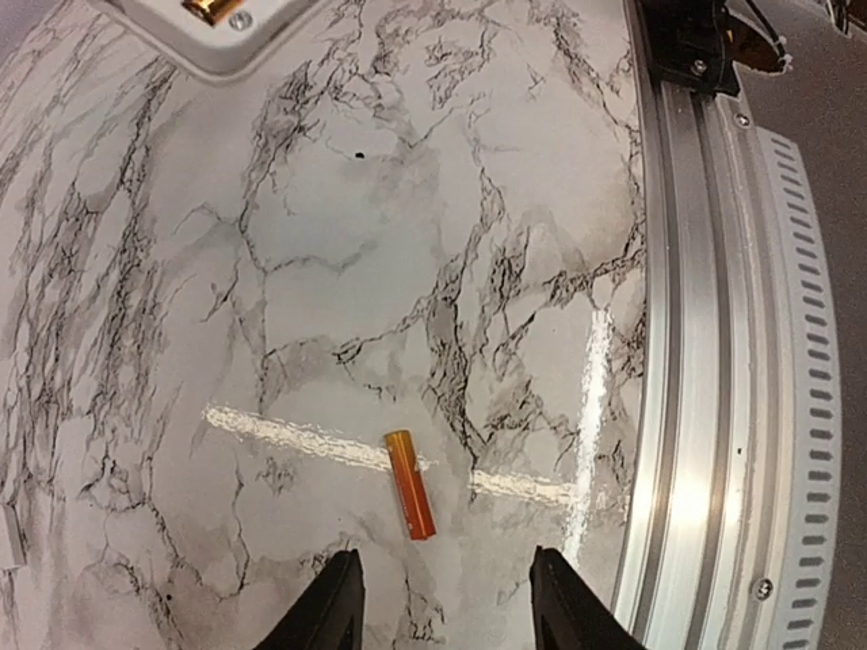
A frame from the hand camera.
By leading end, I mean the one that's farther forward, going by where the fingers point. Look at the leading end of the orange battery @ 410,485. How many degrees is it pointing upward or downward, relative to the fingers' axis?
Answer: Up by 48°.
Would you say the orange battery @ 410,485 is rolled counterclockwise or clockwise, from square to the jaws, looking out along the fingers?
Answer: CCW.
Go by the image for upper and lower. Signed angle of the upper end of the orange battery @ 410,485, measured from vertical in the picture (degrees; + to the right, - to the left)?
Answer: -16
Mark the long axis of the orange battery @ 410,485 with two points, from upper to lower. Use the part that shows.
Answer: 395,431 and 425,539
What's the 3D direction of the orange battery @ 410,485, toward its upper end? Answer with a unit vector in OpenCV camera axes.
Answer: x=-0.27, y=-0.91, z=0.33
